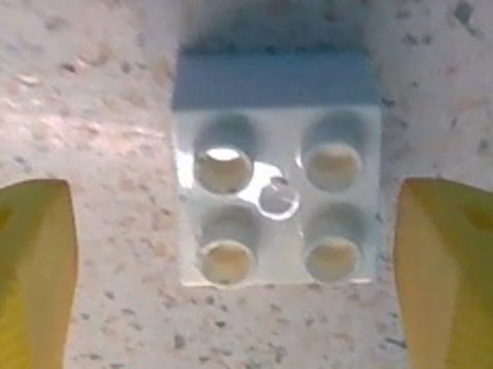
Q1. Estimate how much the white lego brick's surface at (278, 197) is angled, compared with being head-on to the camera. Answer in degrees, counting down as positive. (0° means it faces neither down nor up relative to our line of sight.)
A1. 31

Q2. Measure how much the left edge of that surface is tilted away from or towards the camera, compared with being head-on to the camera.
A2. 5 deg towards

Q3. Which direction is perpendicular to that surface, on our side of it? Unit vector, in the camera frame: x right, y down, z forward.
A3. [0.04, 0.50, -0.86]

